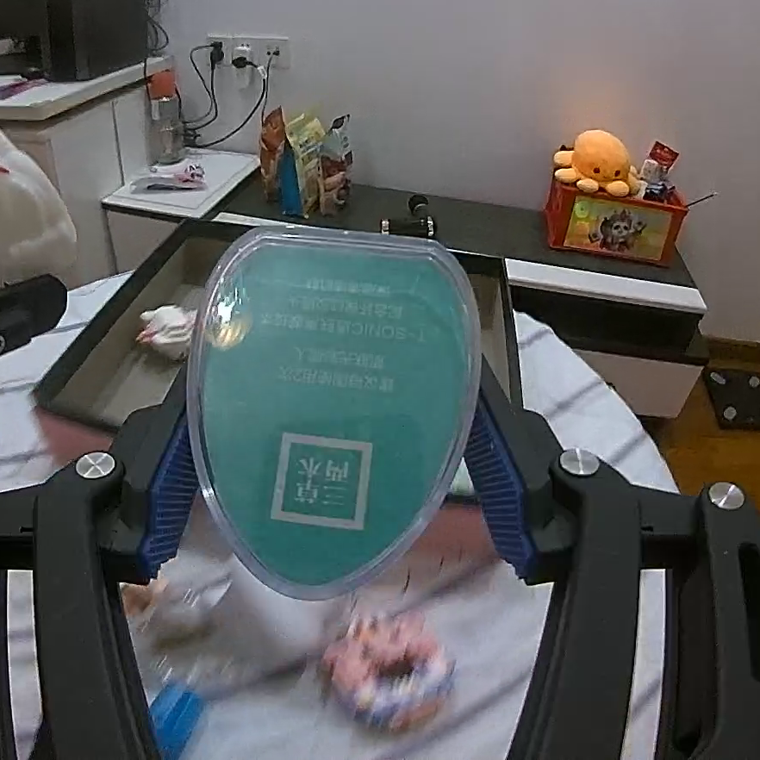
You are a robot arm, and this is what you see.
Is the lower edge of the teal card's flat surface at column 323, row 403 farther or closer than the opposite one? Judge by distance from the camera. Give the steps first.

Normal (right, down, forward): x=0.04, y=-0.28, z=-0.96
Result: closer

